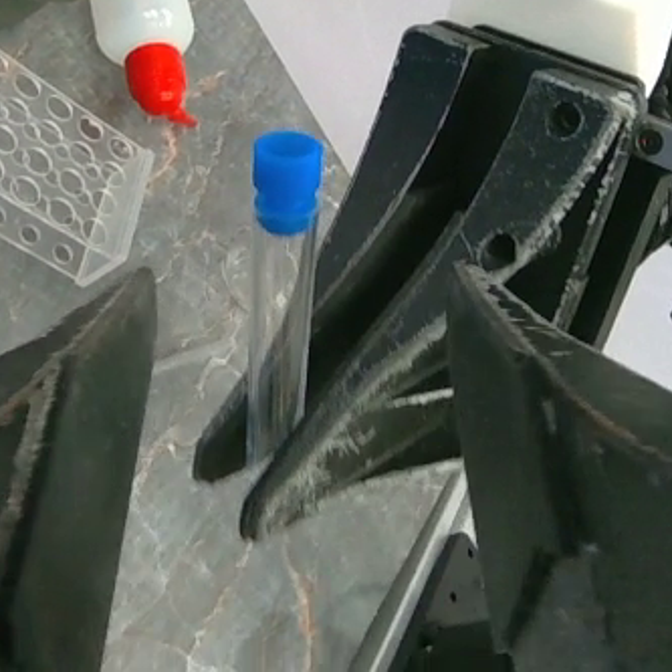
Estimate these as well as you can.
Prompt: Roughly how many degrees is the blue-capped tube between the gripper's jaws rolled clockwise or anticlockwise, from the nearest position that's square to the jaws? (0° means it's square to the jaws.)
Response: 4° clockwise

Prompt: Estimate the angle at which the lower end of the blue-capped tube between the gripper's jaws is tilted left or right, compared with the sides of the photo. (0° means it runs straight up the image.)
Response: 3° left

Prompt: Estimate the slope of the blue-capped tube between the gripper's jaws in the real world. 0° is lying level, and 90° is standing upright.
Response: 44°

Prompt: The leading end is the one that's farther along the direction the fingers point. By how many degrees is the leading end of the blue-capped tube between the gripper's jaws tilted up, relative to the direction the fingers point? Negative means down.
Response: 72

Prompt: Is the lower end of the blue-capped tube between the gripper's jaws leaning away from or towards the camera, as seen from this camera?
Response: Away

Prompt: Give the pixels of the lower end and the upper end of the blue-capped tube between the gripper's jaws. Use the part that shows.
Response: (x=271, y=464) and (x=289, y=131)

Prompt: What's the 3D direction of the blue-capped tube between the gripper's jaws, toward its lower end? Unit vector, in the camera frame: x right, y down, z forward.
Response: [-0.08, 0.73, 0.67]

